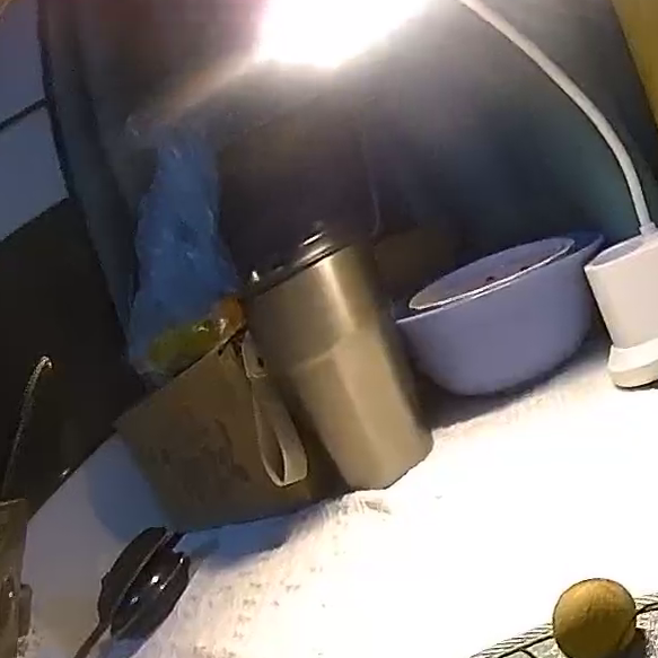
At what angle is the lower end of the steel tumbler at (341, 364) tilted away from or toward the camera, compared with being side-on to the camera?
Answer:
13° away
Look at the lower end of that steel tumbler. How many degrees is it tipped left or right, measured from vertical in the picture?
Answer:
24° right
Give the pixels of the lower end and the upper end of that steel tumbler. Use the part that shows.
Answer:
(397, 480) and (293, 247)
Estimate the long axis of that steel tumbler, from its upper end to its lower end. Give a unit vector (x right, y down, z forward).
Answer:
x=0.45, y=0.88, z=0.16
